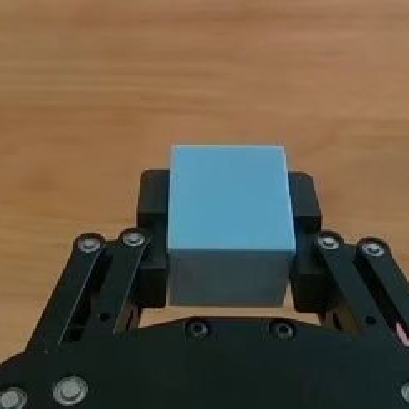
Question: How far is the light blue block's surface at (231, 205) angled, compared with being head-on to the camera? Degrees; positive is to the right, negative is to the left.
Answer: 5

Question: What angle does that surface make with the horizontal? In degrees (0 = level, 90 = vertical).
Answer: 10 degrees.

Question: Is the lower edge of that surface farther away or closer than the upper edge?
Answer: Closer.

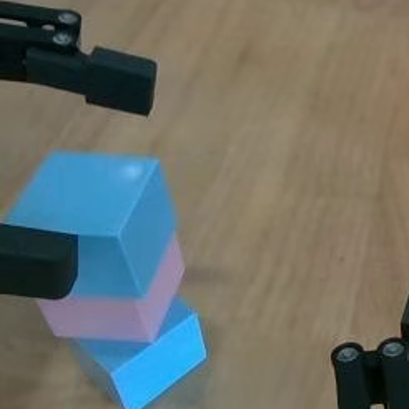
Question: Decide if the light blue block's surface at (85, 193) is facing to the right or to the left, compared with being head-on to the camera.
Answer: To the left.

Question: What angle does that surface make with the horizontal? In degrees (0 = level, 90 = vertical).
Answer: 2 degrees.

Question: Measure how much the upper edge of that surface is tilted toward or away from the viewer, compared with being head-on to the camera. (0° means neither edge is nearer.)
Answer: Away from the viewer by 45 degrees.

